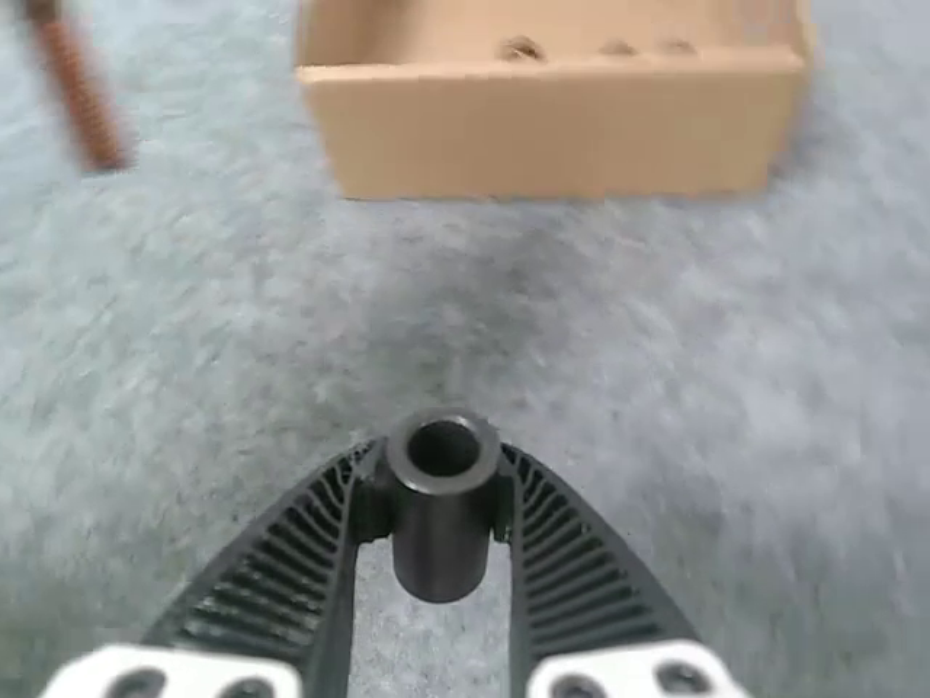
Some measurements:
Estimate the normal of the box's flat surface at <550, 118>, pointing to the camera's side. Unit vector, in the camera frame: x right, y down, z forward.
x=-0.09, y=0.88, z=-0.46
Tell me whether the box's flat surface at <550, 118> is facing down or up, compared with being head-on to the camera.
down
